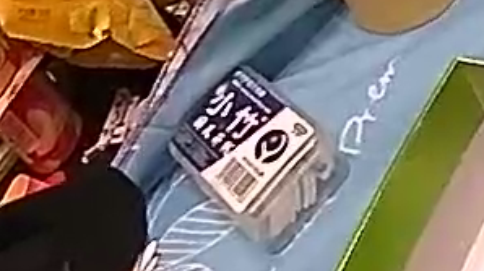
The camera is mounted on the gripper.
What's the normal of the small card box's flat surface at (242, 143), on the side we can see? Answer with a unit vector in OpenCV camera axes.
x=-0.53, y=-0.57, z=-0.63

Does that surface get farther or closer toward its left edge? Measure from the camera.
Farther.

